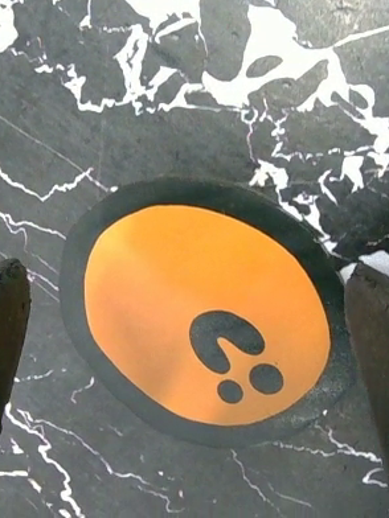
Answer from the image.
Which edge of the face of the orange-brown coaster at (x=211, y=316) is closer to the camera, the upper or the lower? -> The upper edge
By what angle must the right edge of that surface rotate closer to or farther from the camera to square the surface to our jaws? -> Turn it 19° farther from the camera
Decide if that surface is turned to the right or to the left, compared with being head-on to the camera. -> To the left
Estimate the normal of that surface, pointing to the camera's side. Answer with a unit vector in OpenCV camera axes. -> [-0.32, 0.28, -0.90]
